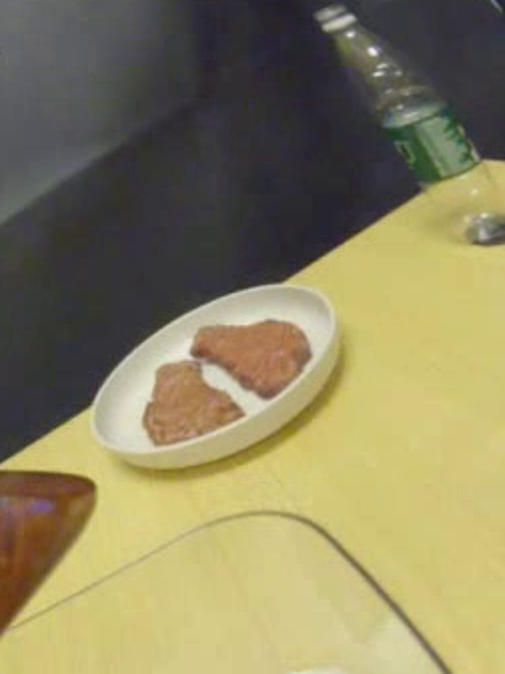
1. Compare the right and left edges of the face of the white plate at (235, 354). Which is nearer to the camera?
Right.
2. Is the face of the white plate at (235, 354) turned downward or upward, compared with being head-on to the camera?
Up.
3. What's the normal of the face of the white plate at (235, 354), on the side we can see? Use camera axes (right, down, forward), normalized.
x=-0.40, y=-0.79, z=-0.46
